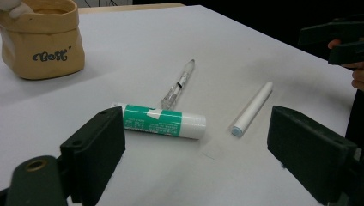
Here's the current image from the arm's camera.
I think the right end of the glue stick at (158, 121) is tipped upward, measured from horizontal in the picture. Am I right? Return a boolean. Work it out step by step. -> Ends: right (205, 129); left (110, 113)
Result: false
